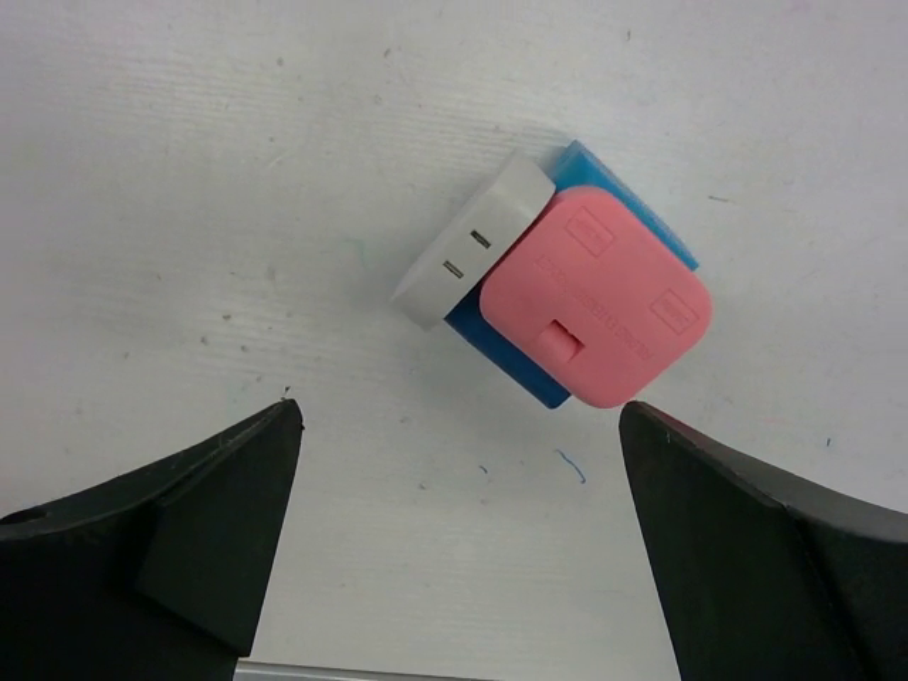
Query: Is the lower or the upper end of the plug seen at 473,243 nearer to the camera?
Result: The upper end
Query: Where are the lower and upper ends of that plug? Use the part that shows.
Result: 410,317 and 539,166
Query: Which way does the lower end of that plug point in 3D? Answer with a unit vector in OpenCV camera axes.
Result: [-0.63, 0.70, 0.34]
